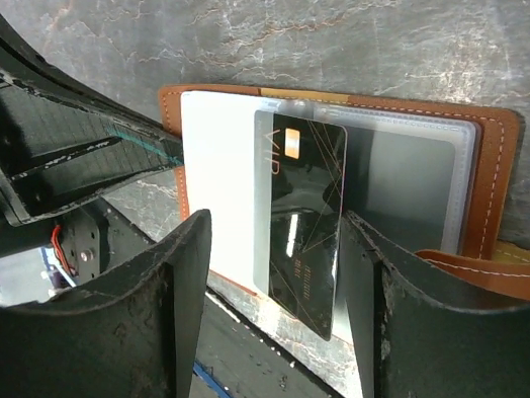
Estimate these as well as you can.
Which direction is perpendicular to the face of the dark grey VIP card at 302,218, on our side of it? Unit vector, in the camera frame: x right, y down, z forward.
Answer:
[-0.72, 0.23, -0.65]
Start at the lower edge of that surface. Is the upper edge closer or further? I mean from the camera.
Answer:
closer
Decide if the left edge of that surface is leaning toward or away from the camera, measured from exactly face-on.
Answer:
away
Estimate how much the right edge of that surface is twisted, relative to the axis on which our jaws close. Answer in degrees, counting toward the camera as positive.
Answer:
45
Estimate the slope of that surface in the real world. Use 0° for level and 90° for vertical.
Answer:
4 degrees
